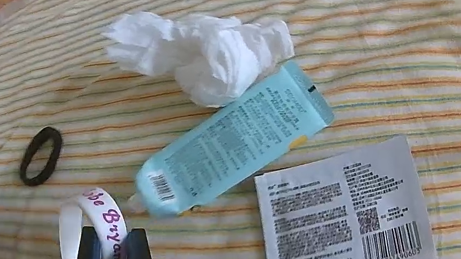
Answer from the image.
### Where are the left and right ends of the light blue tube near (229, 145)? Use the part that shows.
(140, 204) and (315, 83)

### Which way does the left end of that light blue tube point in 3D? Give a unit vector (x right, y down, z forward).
x=-0.82, y=0.56, z=-0.09

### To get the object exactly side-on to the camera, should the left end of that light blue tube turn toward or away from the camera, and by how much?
Turn it 4° away from the camera

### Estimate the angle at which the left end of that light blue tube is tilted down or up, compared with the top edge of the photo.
35° down

